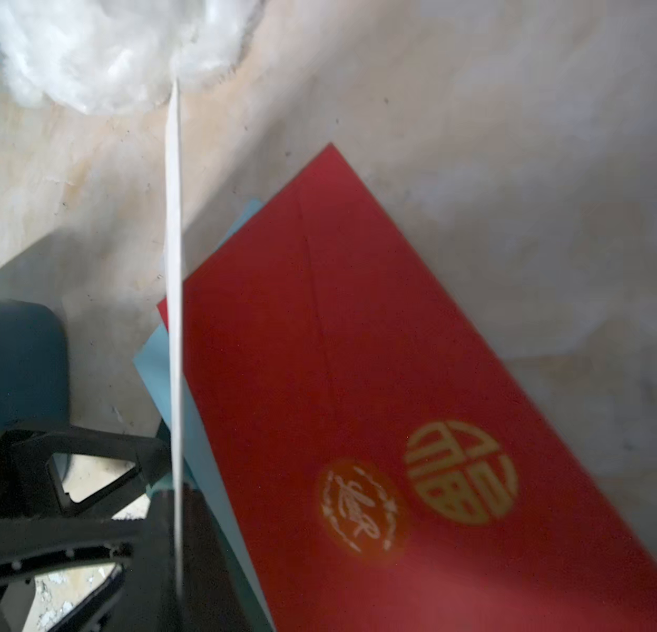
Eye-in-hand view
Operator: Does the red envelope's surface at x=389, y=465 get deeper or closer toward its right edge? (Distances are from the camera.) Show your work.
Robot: Normal (right, down, forward): [-0.36, -0.06, -0.93]
Result: Closer.
